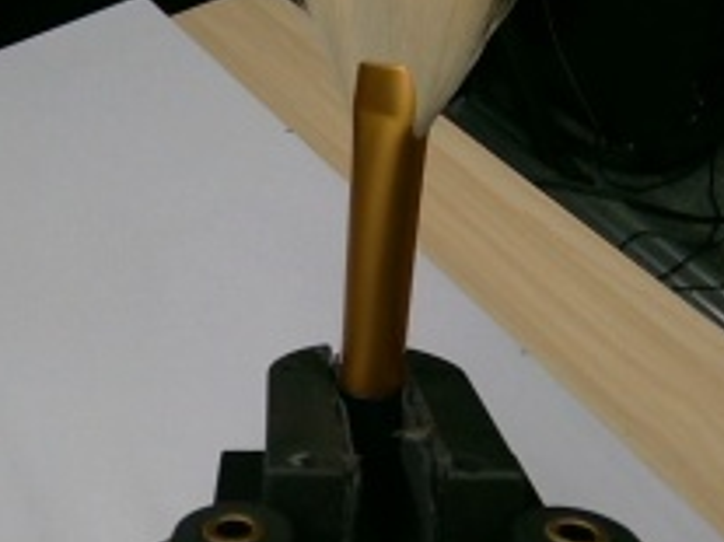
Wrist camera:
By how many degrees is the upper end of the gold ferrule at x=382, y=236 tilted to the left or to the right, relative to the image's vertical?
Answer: right by 4 degrees
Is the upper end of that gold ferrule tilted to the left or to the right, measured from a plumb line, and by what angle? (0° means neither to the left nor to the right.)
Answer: right by 2 degrees
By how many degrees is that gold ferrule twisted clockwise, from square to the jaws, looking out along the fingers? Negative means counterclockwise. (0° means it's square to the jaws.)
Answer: 0
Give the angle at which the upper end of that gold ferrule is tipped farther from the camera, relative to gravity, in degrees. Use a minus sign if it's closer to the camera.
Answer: 28
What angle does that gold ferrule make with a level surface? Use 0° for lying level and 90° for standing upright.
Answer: 62 degrees
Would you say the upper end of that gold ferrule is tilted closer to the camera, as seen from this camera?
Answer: yes
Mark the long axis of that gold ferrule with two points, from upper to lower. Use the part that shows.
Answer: x=393, y=64 and x=372, y=397
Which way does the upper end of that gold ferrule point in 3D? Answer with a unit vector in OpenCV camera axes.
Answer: x=0.05, y=-0.94, z=-0.33
